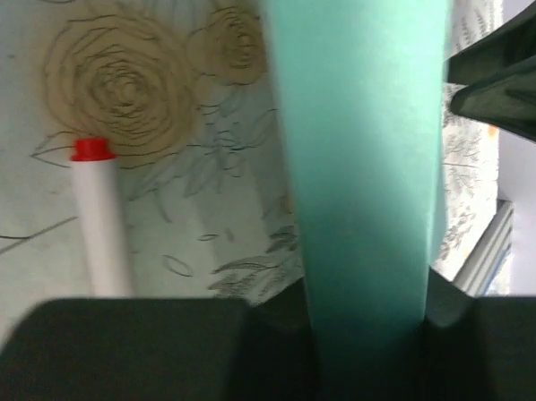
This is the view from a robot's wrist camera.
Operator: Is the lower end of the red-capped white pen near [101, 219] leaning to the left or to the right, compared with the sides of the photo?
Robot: Right.
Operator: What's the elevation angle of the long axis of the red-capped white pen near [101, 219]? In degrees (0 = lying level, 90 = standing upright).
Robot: 5 degrees.
